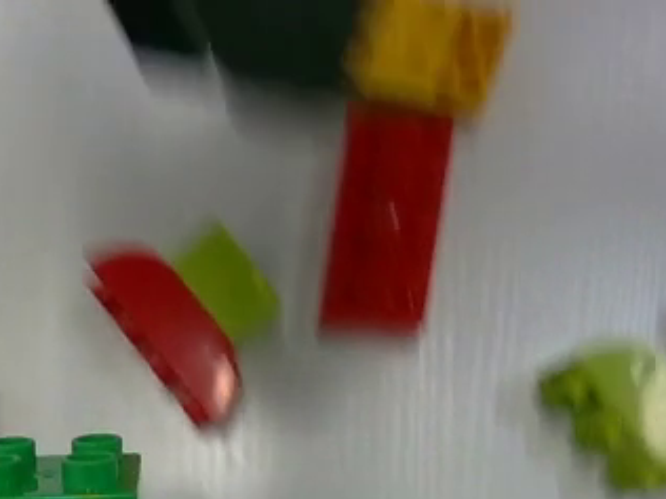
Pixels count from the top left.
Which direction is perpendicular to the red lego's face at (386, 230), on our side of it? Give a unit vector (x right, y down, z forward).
x=0.01, y=-0.29, z=-0.96
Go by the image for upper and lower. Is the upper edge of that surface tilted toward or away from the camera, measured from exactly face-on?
away
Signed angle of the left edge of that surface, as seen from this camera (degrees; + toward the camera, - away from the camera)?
4
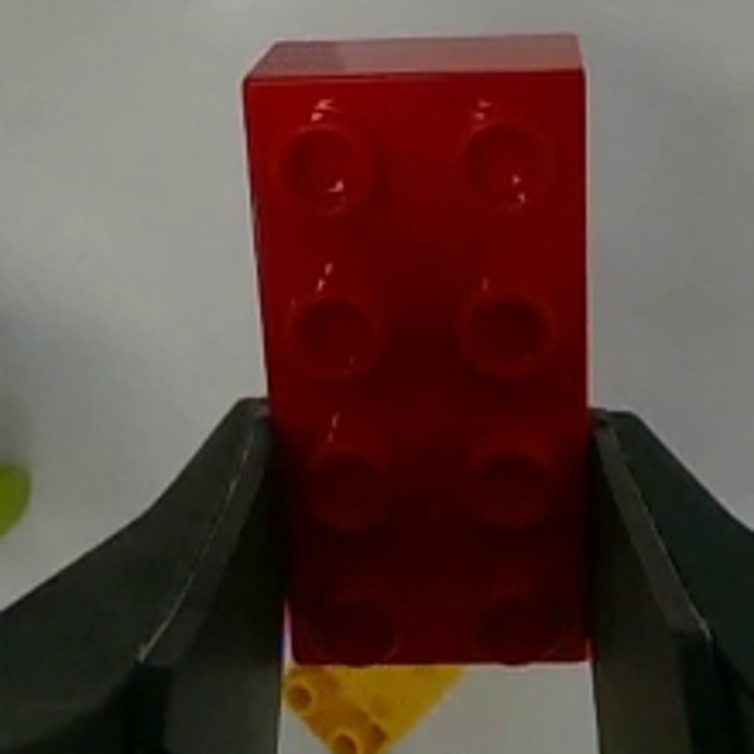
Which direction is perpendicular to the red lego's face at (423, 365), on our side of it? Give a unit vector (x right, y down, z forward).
x=-0.11, y=0.36, z=-0.93
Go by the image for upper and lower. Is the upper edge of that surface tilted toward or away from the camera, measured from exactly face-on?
toward
